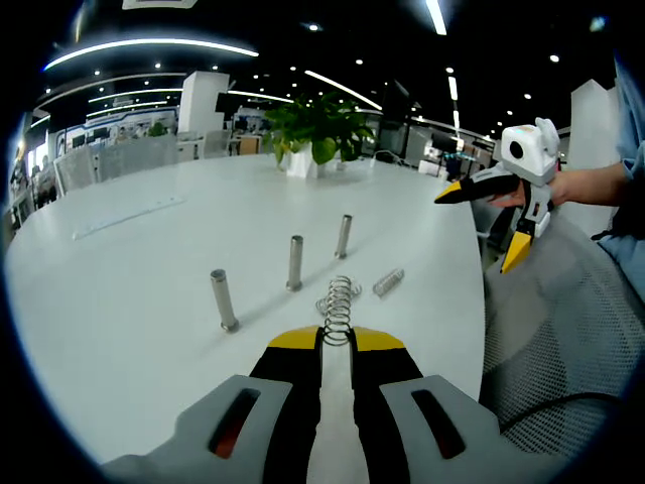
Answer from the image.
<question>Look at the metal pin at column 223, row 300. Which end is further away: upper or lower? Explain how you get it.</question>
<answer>Ends: upper column 216, row 269; lower column 232, row 331
Axis, lower to upper (right, down, forward): x=0.12, y=-0.87, z=-0.48
Result: Lower</answer>
